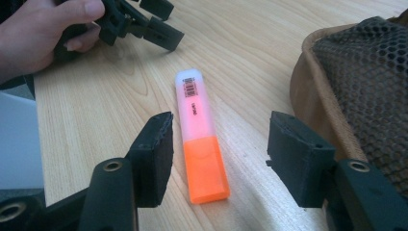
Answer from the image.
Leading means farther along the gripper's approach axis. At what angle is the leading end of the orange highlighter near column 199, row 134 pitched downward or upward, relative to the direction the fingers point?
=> 33° up.
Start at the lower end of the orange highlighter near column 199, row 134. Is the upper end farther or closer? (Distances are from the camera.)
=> Farther.
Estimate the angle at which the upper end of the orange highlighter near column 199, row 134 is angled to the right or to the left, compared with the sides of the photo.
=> 10° left.
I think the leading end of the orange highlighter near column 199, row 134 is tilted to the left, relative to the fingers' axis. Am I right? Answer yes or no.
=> Yes.
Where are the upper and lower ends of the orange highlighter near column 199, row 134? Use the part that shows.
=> column 188, row 69 and column 211, row 201
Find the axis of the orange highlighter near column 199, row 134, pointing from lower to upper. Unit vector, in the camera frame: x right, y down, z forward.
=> [-0.16, -0.77, 0.62]
